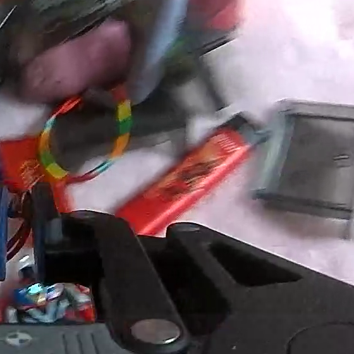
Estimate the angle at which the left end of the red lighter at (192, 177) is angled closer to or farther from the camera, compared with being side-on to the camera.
closer to the camera by 28 degrees
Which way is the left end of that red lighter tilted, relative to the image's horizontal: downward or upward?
downward
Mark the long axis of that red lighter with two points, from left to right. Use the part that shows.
(127, 229) and (253, 123)
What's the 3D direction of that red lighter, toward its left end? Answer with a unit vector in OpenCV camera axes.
[-0.70, 0.56, -0.44]
